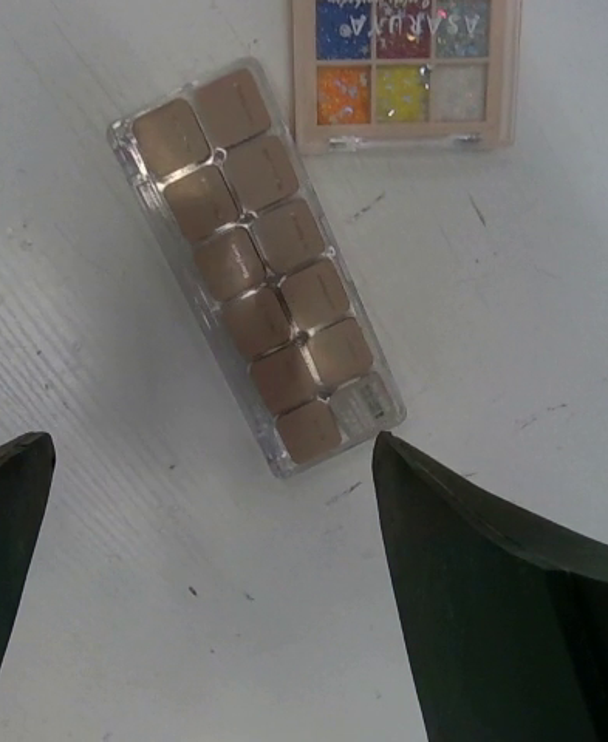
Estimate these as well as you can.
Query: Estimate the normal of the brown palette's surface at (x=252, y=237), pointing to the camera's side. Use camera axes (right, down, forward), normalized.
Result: (0.21, 0.22, -0.95)
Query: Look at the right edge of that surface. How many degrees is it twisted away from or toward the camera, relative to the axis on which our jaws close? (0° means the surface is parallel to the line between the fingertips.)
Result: Away from the camera by 6°
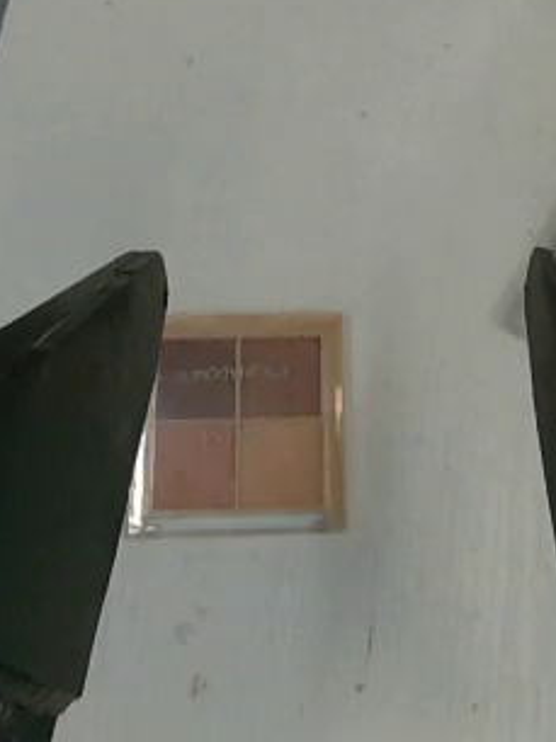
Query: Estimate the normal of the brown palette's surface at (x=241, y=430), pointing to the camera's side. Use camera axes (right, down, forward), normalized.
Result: (-0.03, -0.11, -0.99)
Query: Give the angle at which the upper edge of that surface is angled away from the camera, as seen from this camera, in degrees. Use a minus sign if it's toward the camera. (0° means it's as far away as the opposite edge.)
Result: 3
